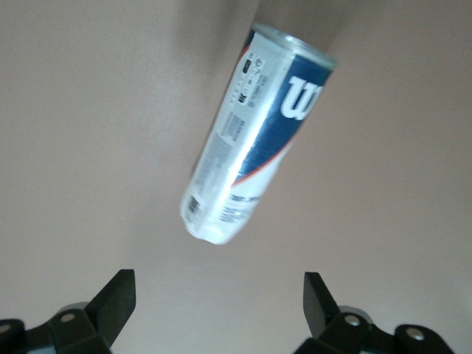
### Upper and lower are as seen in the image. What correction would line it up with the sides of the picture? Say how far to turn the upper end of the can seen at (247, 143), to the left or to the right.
Turn it to the left by 26°

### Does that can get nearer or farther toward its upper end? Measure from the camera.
Nearer

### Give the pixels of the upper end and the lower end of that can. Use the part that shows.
(297, 38) and (201, 239)

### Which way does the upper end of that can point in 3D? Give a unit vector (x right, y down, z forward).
x=0.38, y=-0.77, z=-0.52

